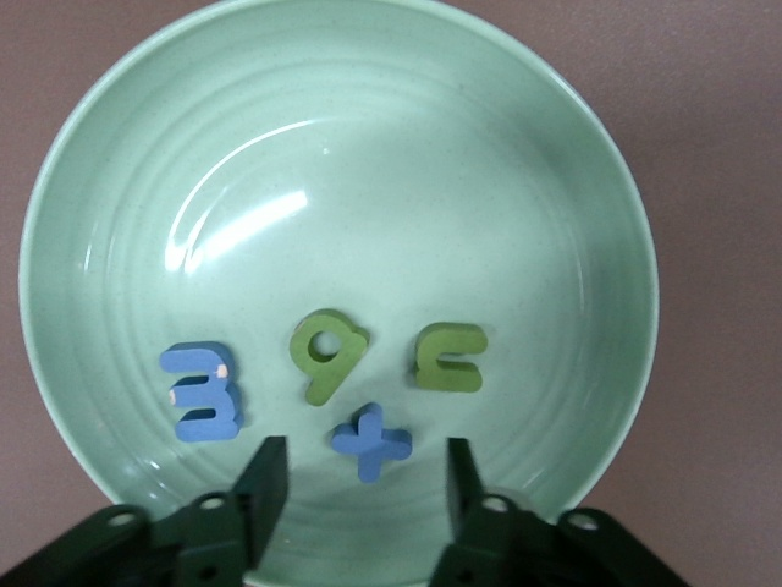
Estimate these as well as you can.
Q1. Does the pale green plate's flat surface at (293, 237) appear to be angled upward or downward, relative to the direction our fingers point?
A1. Downward.

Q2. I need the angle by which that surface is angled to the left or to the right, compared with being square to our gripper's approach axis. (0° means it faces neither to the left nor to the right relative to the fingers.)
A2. To the left by 1 deg.

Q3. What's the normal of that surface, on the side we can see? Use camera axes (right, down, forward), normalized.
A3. x=-0.03, y=0.24, z=-0.97

